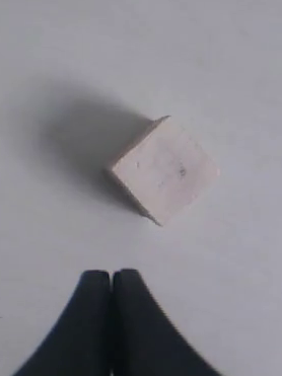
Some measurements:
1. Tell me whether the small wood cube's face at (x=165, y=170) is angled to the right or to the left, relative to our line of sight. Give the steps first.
Normal (right, down, forward): [0.22, 0.05, -0.98]
Result: to the right
